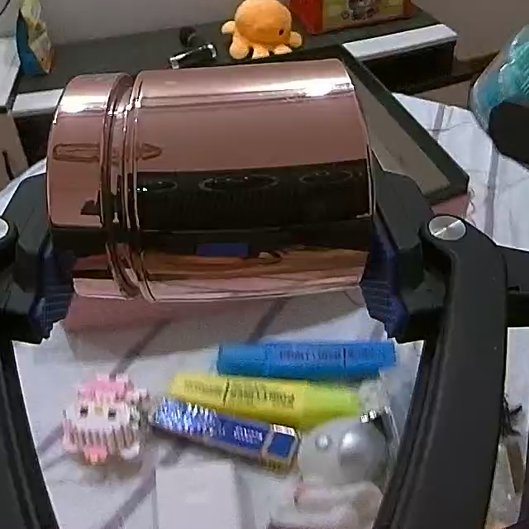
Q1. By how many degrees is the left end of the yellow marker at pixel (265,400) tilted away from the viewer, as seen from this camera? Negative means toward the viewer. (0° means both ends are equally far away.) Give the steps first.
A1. Ends: left (170,382); right (362,408)
Axis, right to left (right, down, forward): (-0.98, -0.12, 0.16)
Result: 7

